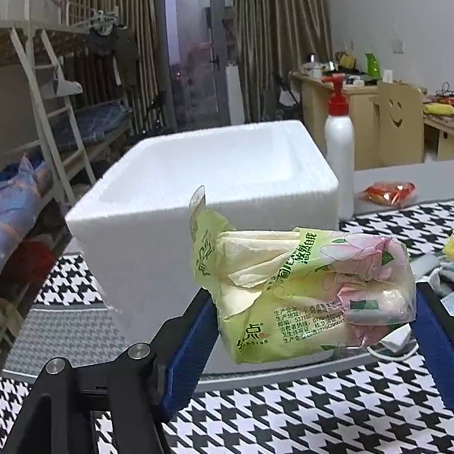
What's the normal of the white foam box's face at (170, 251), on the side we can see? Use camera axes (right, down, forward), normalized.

[-0.05, 0.52, -0.85]

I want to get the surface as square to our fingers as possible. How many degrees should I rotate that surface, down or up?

turn it up by 12°

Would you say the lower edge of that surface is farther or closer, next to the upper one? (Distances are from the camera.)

farther

